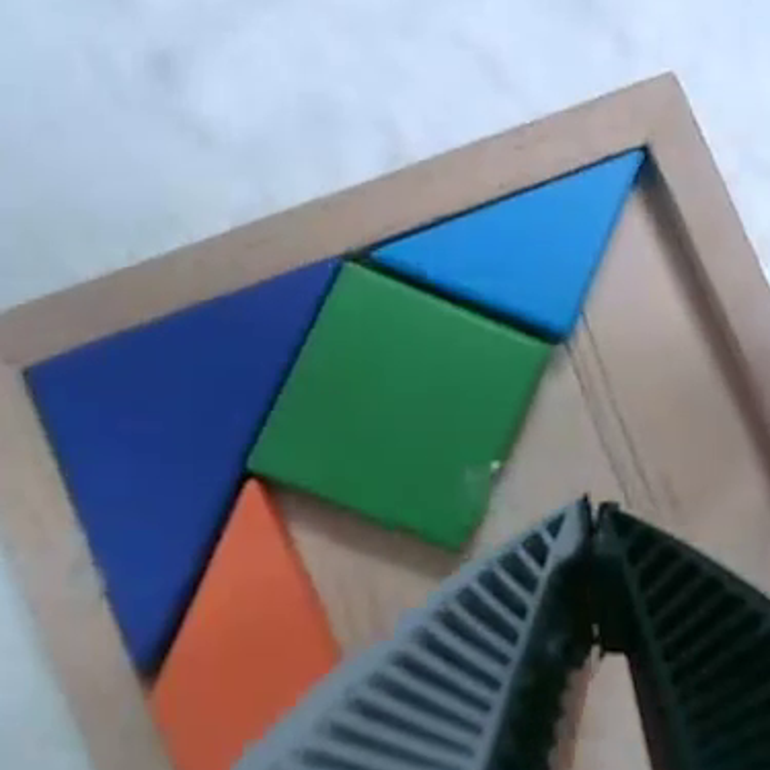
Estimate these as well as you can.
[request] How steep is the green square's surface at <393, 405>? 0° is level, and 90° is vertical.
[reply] 2°
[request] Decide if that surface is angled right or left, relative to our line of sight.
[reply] left
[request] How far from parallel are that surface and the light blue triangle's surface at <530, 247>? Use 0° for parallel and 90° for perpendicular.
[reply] 5°
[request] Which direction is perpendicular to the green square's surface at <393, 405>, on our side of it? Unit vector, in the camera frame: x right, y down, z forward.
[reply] x=-0.16, y=-0.08, z=-0.98
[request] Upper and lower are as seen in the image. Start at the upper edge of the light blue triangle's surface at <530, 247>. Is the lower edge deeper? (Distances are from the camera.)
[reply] no
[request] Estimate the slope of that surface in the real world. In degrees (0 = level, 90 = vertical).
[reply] 3°
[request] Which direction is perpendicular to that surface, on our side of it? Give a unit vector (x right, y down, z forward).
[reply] x=-0.12, y=-0.15, z=-0.98
